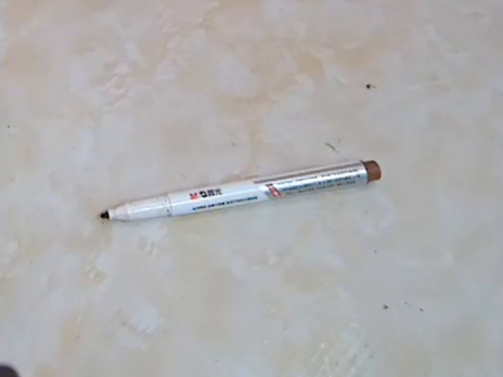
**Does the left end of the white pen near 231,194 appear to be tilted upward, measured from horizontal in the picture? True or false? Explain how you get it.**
Ends: left 99,217; right 380,168
Result: False.

